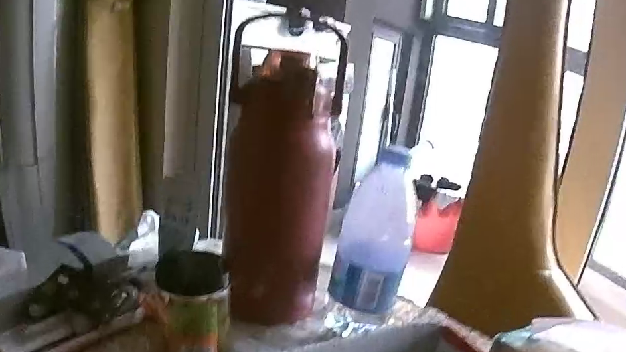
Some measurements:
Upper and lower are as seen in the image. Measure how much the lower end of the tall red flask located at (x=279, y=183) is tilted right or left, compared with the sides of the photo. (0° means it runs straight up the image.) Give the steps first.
Ends: lower (x=268, y=326); upper (x=287, y=43)
Result: left by 4 degrees
